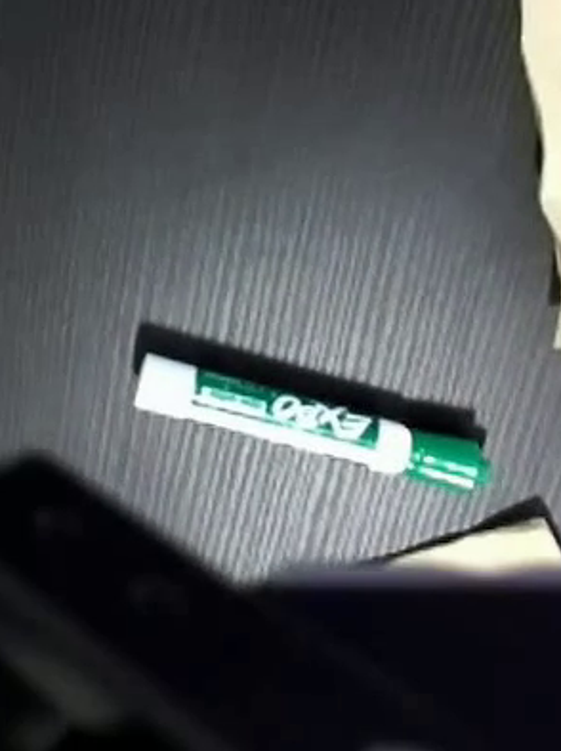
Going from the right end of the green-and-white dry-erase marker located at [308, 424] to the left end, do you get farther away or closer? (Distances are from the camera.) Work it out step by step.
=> Ends: left [137, 376]; right [489, 475]
Axis, right to left (right, down, forward): x=-0.95, y=-0.25, z=-0.19
Result: closer
